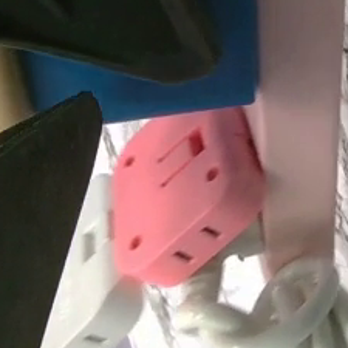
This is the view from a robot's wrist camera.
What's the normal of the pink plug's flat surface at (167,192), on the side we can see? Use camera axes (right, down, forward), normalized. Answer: [-0.74, -0.35, -0.58]
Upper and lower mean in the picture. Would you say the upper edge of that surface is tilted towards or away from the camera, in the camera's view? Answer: away
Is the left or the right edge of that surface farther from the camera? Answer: left
